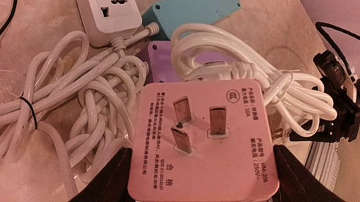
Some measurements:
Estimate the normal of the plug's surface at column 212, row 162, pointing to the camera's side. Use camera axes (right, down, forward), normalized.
(-0.10, -0.54, -0.83)

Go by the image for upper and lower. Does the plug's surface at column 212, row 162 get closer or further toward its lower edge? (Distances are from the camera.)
closer

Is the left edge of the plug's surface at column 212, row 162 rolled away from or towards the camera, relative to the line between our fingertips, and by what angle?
away by 1 degree

